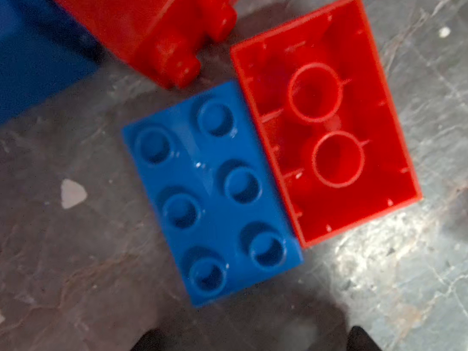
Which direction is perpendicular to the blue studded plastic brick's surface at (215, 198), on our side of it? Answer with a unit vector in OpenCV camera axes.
(-0.07, 0.05, -1.00)
